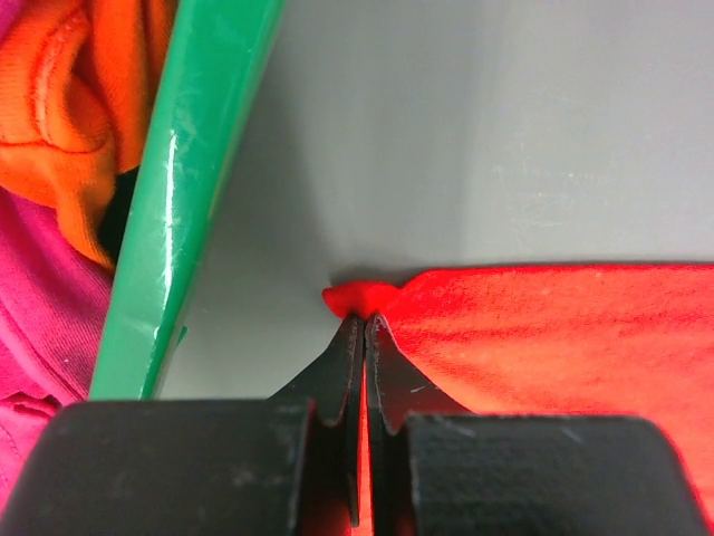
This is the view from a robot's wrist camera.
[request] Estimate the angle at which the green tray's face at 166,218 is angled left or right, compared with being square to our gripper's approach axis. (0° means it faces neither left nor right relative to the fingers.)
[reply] 3° right
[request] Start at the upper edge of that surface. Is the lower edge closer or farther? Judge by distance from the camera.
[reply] farther
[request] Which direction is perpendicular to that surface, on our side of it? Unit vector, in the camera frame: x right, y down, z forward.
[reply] x=0.01, y=0.50, z=-0.87
